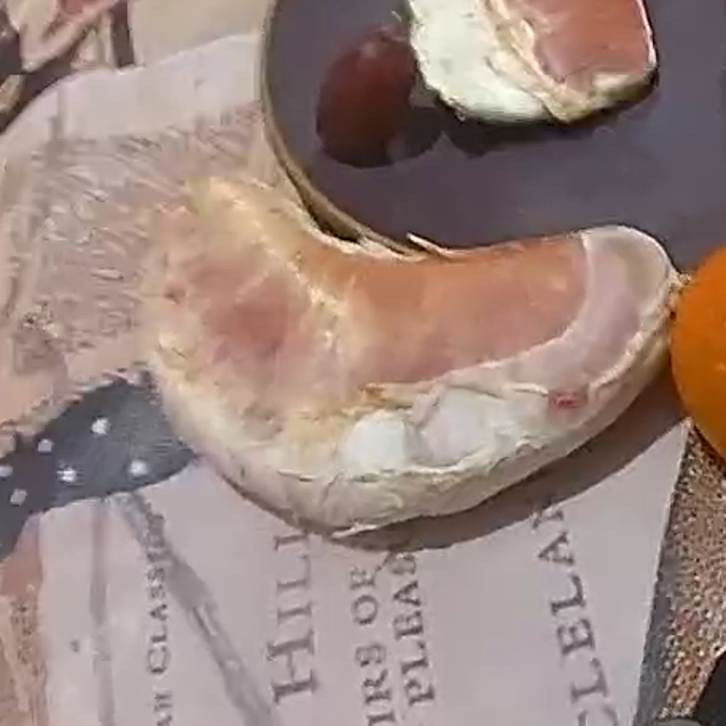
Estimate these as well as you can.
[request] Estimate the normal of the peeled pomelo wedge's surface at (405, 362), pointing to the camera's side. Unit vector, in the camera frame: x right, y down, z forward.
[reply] x=-0.50, y=-0.38, z=-0.78
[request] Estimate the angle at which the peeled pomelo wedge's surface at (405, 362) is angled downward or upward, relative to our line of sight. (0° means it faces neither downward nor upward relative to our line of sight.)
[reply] Up by 25 degrees.
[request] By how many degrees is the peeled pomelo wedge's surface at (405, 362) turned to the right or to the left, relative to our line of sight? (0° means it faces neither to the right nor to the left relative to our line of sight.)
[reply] Left by 30 degrees.
